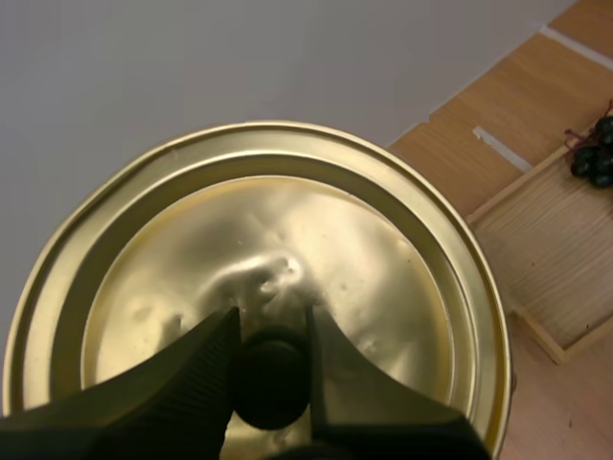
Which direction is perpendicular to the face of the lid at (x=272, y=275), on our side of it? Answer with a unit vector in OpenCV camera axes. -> x=0.04, y=-0.11, z=-0.99
